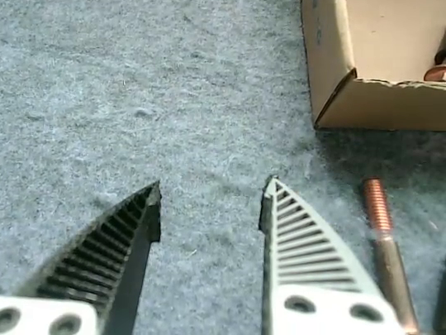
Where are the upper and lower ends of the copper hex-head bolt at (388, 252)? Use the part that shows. (371, 178) and (405, 334)
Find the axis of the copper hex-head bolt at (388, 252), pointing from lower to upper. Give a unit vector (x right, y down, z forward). [-0.02, -0.91, 0.41]
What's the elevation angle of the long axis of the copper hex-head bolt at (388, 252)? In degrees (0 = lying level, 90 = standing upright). 5°
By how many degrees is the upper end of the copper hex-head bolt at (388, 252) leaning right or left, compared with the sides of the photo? 12° left
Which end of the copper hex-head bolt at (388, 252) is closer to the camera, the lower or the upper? the lower end
